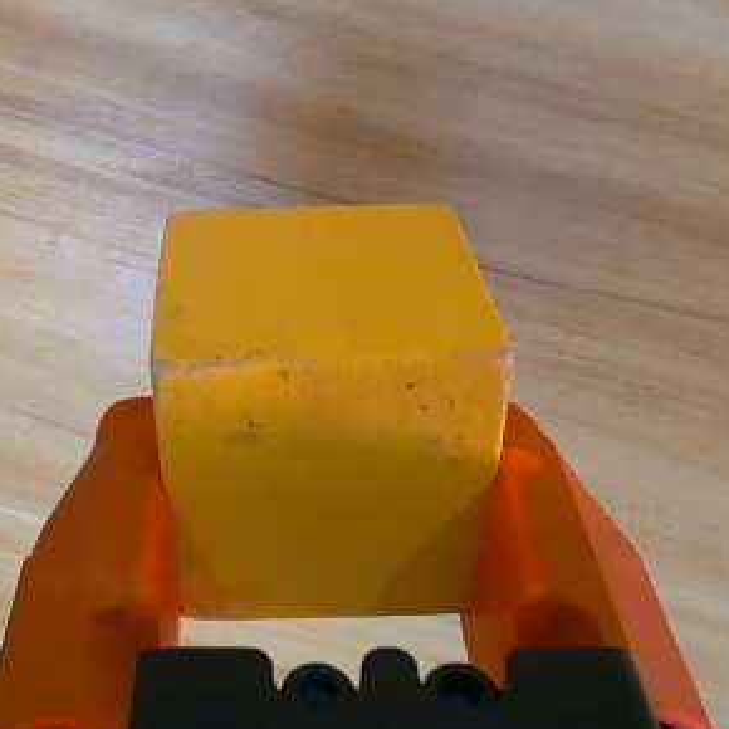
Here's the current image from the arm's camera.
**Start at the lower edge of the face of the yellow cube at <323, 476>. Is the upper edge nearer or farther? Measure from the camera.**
Nearer.

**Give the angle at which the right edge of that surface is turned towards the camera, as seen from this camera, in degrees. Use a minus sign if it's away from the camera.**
-4

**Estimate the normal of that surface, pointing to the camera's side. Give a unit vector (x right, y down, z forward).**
(0.09, 0.52, -0.85)

